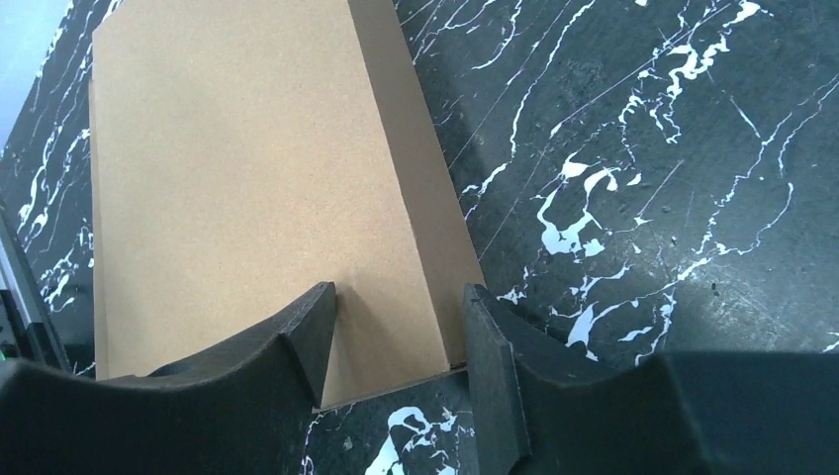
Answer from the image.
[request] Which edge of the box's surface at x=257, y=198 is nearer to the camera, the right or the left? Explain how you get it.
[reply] Normal (right, down, forward): (-0.45, -0.14, -0.88)
Result: the right edge
